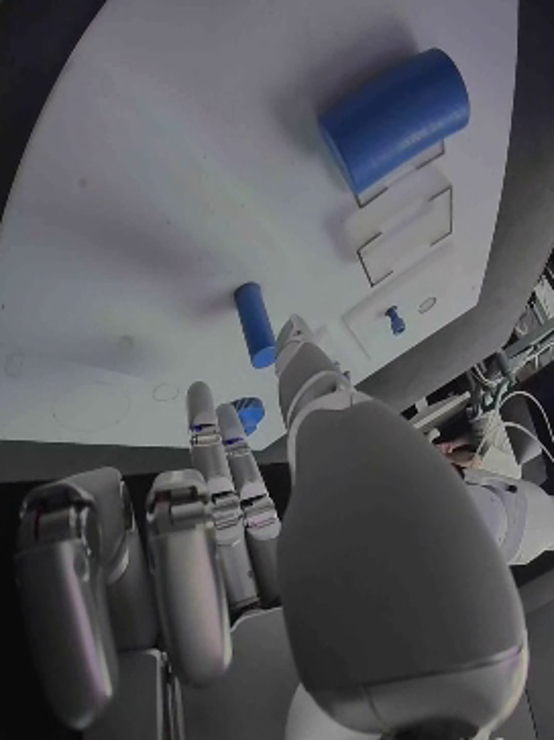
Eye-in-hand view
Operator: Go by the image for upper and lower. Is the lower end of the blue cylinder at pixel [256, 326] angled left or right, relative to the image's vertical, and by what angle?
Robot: right by 14°
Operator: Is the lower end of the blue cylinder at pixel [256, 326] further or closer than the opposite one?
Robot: closer
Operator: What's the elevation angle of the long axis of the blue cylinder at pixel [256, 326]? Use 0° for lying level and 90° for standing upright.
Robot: 85°
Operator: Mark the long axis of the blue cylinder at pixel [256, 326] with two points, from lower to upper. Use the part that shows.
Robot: [266, 367] and [245, 283]
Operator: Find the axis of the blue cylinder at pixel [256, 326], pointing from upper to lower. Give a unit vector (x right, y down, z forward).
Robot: [0.28, 0.84, -0.46]
